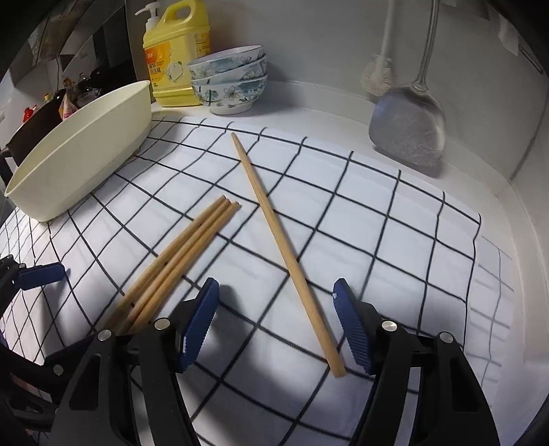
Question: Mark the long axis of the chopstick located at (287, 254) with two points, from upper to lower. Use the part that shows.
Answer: (232, 132) and (341, 376)

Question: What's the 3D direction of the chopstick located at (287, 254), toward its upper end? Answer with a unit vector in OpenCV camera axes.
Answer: (-0.34, -0.75, 0.57)

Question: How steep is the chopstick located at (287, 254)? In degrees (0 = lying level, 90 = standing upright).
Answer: 0°.

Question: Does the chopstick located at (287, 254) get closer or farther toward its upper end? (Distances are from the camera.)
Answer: Farther.

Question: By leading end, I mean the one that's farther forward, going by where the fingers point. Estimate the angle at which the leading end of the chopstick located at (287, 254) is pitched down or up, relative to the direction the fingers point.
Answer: Up by 41°.

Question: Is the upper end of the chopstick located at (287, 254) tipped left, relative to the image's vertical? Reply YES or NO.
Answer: YES

